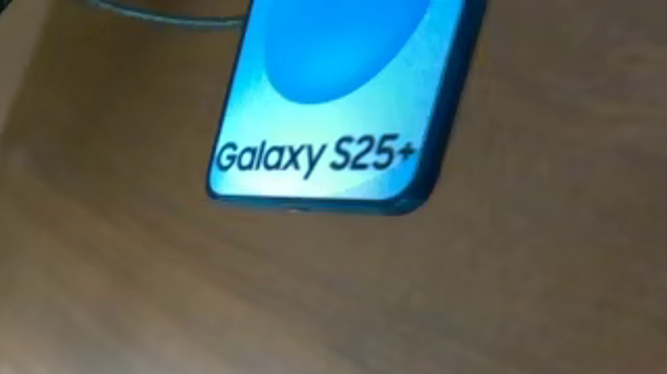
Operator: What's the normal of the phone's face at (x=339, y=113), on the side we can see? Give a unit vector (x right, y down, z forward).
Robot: x=-0.56, y=-0.29, z=-0.77
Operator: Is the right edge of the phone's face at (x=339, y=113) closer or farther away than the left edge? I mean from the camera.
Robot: Closer
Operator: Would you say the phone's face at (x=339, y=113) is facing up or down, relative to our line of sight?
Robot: Up
